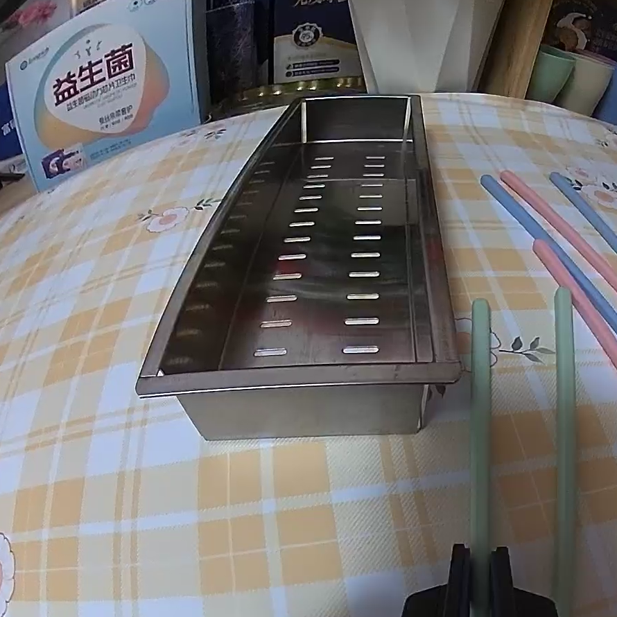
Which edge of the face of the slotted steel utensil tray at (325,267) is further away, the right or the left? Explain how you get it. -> Normal (right, down, forward): x=-0.13, y=-0.73, z=-0.68
Result: the left edge
